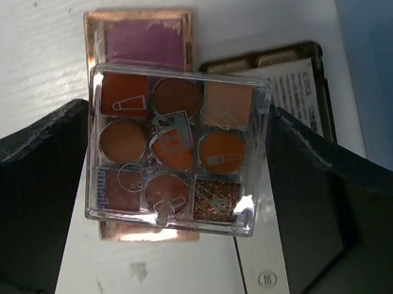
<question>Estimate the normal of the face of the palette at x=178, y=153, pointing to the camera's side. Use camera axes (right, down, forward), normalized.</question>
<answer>x=-0.01, y=0.23, z=-0.97</answer>
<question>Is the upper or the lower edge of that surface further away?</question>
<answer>Lower.</answer>
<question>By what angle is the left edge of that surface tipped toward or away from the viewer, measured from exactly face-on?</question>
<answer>3 degrees away.</answer>
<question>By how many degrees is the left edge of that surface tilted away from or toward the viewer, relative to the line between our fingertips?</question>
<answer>1 degree away.</answer>
